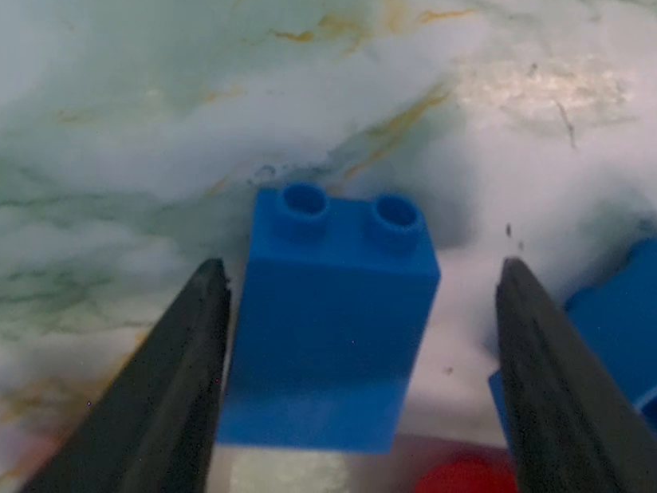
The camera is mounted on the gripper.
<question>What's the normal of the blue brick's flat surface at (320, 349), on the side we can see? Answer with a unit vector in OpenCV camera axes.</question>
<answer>[0.05, 0.66, -0.75]</answer>
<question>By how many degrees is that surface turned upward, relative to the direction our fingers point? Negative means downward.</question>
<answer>10</answer>
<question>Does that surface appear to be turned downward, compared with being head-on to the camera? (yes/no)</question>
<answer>Yes.</answer>
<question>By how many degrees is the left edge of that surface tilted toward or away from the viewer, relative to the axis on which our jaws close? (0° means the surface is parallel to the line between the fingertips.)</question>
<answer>5 deg toward.</answer>
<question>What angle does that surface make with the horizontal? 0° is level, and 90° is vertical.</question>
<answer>1 deg.</answer>
